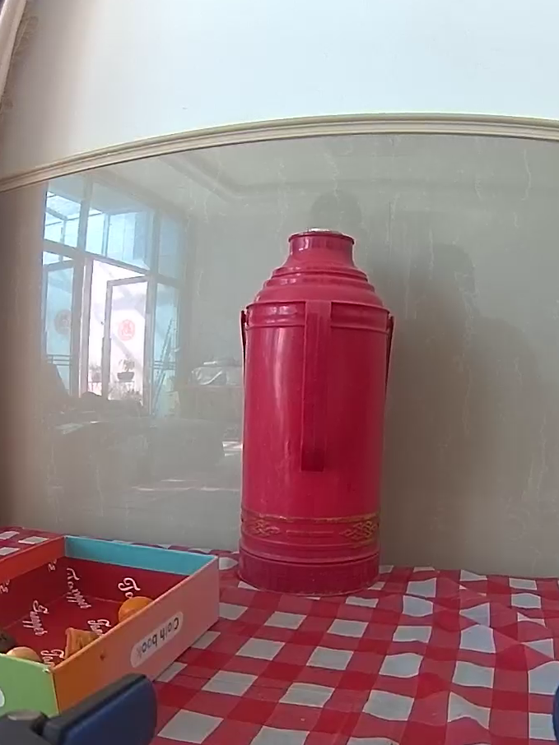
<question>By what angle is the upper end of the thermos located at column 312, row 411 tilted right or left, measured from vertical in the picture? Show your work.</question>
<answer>Ends: upper column 319, row 229; lower column 308, row 594
Result: 2° right.</answer>
